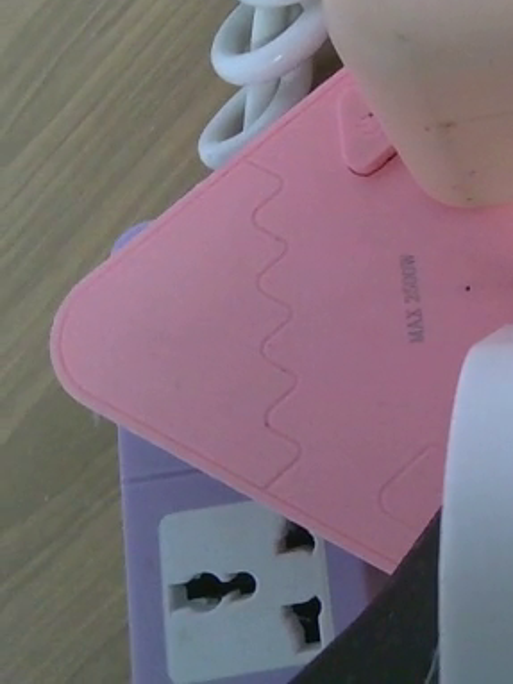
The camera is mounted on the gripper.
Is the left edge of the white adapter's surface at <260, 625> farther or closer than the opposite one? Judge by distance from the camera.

Farther.

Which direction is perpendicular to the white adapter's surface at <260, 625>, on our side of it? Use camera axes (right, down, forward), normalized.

[-0.46, -0.02, -0.89]

